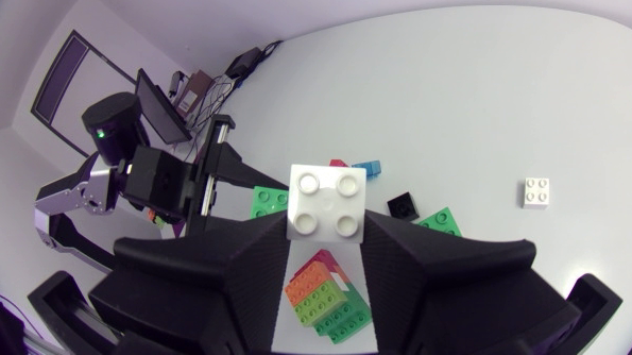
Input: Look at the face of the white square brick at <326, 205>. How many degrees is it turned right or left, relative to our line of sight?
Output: right by 4°
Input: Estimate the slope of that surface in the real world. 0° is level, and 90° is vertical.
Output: 46°
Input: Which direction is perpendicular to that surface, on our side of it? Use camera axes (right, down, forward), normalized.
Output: [0.03, -0.08, -1.00]
